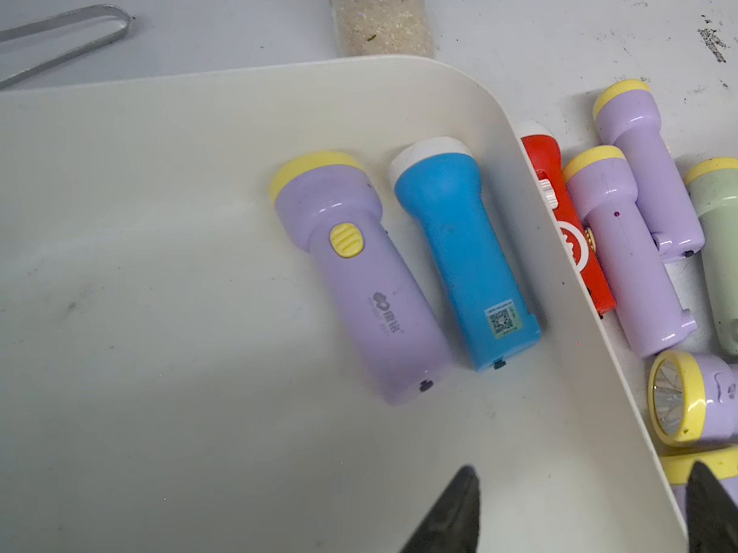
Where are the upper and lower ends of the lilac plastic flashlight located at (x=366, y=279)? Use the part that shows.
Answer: (x=302, y=156) and (x=425, y=390)
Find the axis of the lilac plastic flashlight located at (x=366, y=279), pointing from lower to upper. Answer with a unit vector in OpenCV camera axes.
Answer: x=-0.42, y=-0.82, z=0.38
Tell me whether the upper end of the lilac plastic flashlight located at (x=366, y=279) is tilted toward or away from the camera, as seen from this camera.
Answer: Away from the camera.
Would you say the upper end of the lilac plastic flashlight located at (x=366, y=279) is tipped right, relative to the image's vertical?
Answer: No.
